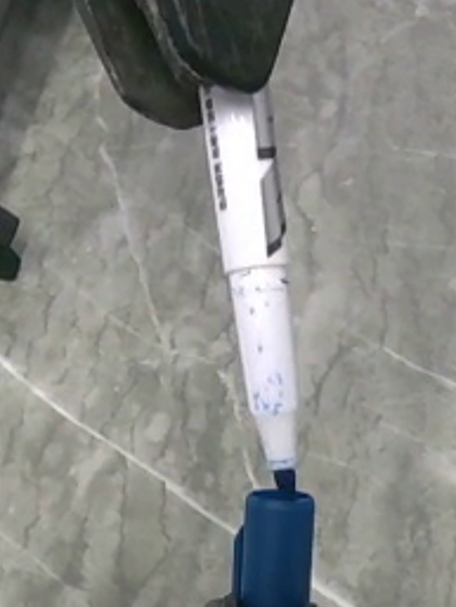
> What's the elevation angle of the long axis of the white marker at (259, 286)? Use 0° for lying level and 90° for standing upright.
38°
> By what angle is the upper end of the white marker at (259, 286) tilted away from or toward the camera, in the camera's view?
away by 3°
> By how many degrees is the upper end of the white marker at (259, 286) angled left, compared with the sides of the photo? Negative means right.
7
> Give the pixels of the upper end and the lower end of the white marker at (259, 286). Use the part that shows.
(233, 85) and (282, 470)
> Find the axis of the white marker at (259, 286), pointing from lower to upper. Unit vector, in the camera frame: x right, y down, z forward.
(-0.12, -0.99, 0.03)
